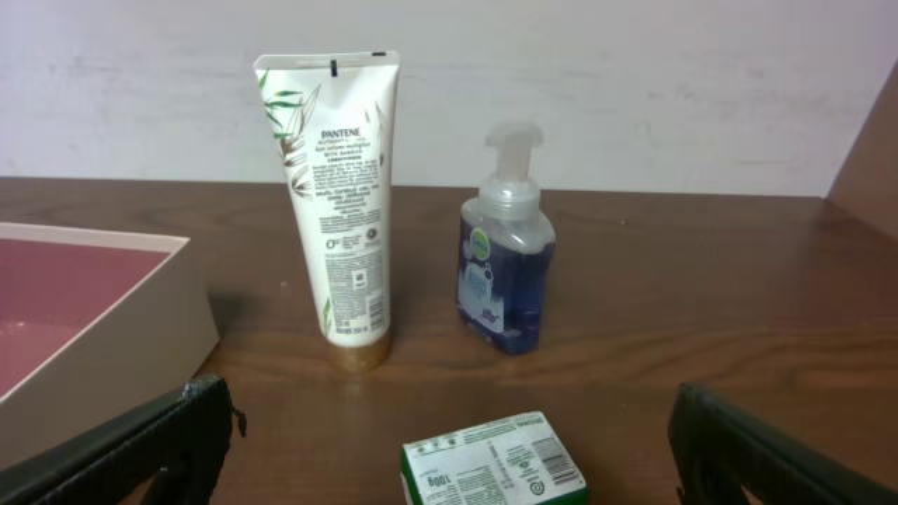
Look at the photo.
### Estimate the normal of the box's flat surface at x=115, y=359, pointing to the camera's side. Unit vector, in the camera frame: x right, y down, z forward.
x=0.99, y=0.10, z=-0.05

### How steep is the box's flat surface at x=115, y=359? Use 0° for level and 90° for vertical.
89 degrees.

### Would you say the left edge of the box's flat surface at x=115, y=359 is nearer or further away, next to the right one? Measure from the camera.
Nearer.

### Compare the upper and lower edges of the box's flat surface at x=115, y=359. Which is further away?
Lower.

